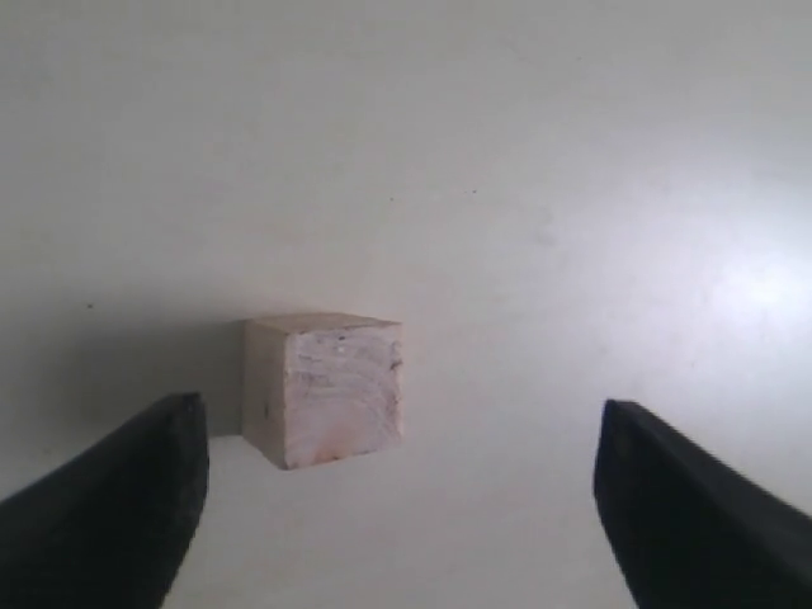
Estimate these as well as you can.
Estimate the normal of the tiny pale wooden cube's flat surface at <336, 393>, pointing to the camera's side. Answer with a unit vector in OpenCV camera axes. (0.52, 0.06, -0.85)
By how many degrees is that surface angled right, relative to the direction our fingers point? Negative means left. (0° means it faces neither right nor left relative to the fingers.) 33
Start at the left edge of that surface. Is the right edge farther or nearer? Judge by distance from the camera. farther
